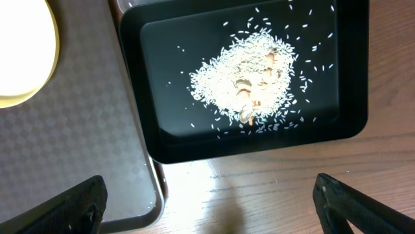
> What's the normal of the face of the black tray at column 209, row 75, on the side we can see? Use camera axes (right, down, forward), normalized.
[-0.01, 0.23, -0.97]
